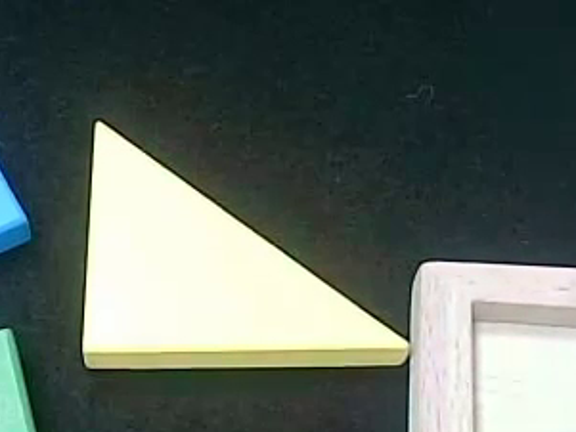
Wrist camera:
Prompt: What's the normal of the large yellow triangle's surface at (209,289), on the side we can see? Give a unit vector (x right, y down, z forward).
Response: [0.09, -0.64, -0.76]

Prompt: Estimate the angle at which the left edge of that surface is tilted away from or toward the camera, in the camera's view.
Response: Toward by 2 degrees

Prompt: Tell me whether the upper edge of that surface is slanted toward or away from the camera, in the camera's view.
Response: Away

